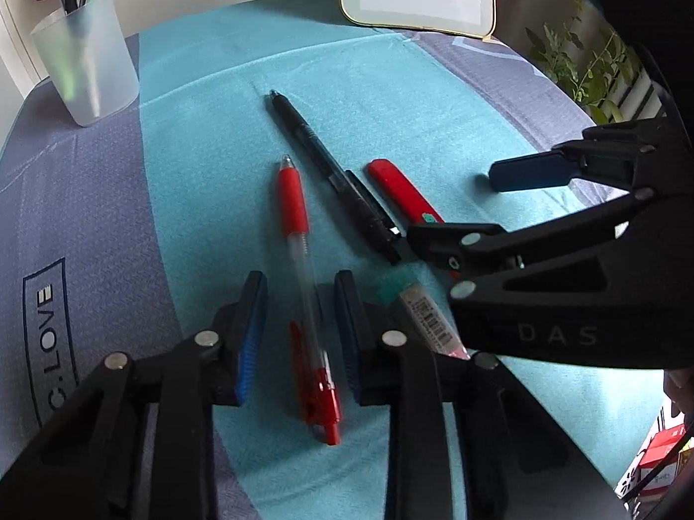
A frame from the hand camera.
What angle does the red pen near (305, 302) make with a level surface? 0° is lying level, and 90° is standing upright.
1°
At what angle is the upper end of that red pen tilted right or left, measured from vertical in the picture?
7° left
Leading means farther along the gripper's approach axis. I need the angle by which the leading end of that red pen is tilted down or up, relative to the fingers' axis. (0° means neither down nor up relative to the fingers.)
39° up
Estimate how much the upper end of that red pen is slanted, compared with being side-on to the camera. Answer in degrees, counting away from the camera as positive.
21
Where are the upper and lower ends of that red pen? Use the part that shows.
(288, 155) and (324, 446)
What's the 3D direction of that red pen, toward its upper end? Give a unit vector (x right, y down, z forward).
x=-0.18, y=-0.90, z=0.39
